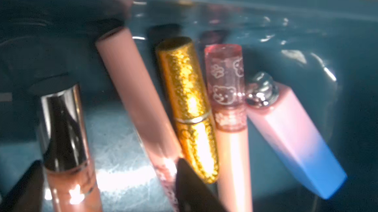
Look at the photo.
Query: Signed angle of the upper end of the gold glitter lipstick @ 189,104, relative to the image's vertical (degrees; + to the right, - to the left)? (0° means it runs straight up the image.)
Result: -13
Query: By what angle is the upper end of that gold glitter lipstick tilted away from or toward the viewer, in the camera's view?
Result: 29° toward
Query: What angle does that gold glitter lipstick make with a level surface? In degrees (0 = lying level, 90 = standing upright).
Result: 0°
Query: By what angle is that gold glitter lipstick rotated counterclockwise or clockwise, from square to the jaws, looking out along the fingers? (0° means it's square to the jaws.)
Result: 17° CCW
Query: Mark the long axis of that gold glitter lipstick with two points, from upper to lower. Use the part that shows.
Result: 173,37 and 208,183
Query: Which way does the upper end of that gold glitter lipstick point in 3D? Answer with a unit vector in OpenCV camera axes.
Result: x=-0.18, y=-0.87, z=-0.45
